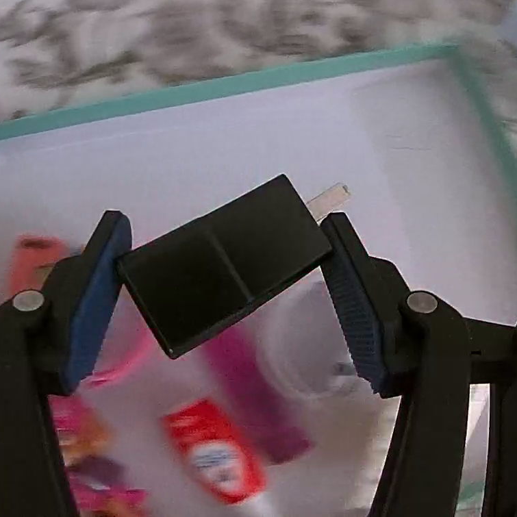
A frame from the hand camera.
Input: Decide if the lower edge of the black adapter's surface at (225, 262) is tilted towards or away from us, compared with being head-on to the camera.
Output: towards
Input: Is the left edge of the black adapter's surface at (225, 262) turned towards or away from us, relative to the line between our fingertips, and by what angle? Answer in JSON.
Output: {"direction": "towards", "degrees": 3}
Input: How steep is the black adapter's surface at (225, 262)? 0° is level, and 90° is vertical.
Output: 9°
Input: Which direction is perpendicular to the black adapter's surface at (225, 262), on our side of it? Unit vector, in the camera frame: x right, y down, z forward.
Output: [0.13, -0.30, -0.95]
